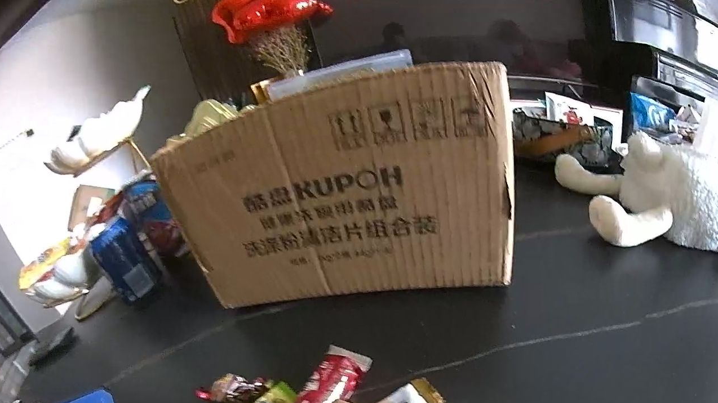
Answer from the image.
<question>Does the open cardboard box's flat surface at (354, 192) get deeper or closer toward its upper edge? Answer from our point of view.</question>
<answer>closer</answer>
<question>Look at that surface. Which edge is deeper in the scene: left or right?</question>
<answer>the left edge</answer>
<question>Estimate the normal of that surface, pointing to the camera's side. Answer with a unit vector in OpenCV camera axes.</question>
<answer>(-0.19, 0.41, -0.89)</answer>
